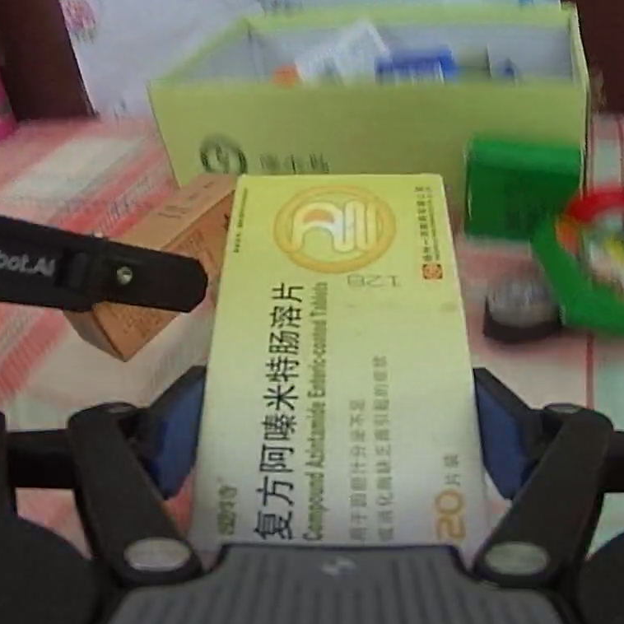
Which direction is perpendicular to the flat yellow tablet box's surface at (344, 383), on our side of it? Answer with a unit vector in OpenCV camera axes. (-0.05, -0.56, -0.83)
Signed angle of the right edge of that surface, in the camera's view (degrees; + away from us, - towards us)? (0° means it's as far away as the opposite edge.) 0
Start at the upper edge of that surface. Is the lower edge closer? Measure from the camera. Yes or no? Yes.
